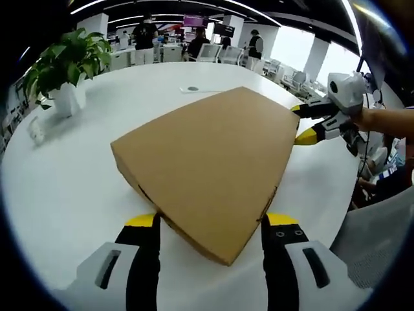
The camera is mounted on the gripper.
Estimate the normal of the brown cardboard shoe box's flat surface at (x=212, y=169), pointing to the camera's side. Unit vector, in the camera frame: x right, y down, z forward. (0.13, -0.64, -0.76)
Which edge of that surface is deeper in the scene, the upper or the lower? Upper.
